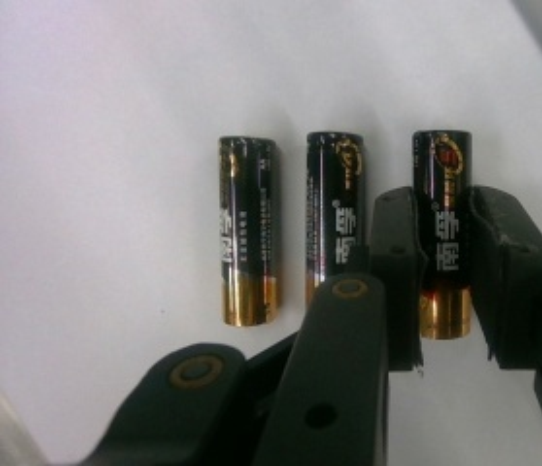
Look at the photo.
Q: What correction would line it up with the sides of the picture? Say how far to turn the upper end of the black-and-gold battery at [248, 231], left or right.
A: Turn it right by 1 degree
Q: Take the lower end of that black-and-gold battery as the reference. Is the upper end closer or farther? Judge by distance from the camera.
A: Closer
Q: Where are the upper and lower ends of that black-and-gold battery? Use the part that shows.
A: [246, 137] and [250, 325]
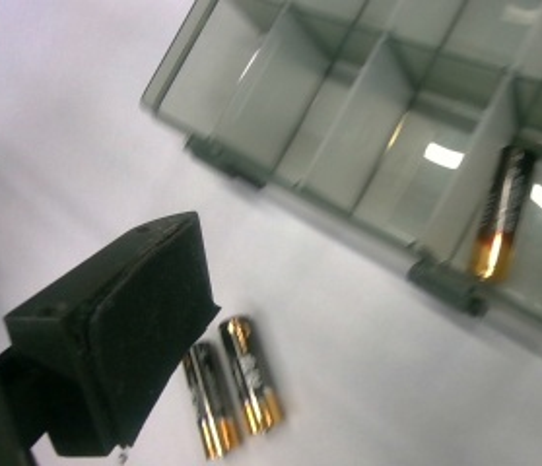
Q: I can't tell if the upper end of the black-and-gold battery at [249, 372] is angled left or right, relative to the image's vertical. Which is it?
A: Left
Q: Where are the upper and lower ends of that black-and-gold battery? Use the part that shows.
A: [232, 317] and [267, 430]
